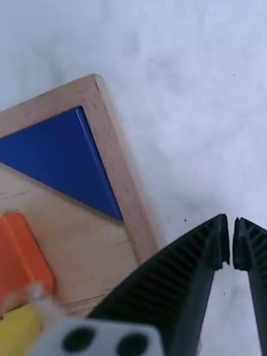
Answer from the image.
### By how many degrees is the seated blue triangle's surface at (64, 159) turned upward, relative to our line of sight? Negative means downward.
-3

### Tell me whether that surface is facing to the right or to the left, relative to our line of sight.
To the left.

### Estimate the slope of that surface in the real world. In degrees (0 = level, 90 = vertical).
1 degree.

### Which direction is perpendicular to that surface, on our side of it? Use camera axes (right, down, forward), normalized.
[-0.40, 0.09, -0.91]

